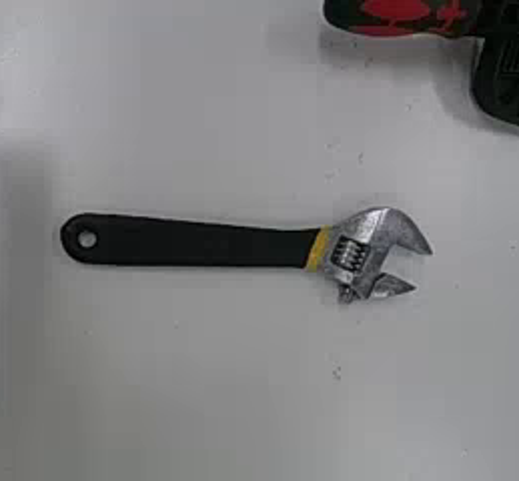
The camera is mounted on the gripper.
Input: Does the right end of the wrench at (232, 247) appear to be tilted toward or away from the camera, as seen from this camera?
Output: away from the camera
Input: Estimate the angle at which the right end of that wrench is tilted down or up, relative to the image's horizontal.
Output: 3° down
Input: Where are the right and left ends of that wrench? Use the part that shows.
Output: (431, 259) and (60, 237)
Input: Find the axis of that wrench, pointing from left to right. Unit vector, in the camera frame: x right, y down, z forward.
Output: (0.95, 0.06, 0.31)
